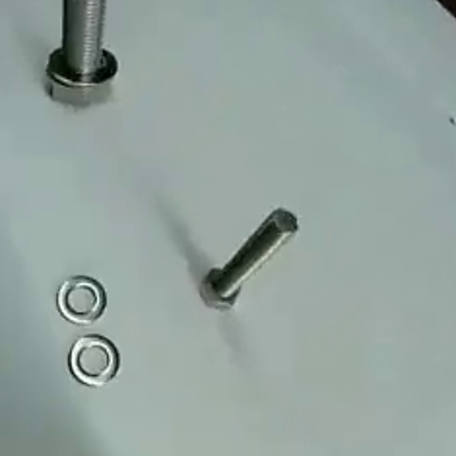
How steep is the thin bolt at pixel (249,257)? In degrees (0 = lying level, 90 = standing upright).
89 deg.
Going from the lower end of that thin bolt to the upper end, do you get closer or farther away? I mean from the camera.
Closer.
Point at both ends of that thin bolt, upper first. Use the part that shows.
(291,213) and (206,301)
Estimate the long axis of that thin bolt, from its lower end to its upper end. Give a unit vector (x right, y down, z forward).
x=0.38, y=-0.49, z=-0.79
